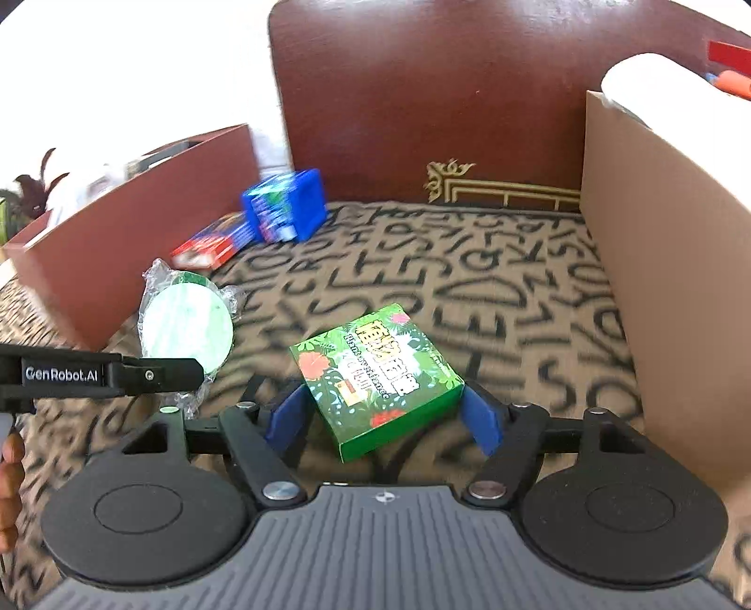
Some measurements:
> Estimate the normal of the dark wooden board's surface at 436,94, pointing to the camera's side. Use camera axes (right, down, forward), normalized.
x=-0.31, y=0.60, z=-0.73
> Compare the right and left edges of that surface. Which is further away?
left
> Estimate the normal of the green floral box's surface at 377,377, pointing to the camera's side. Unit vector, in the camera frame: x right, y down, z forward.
x=-0.06, y=-0.71, z=-0.70
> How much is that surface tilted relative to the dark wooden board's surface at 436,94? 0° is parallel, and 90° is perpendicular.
84 deg
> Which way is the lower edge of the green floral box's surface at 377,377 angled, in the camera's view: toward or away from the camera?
toward
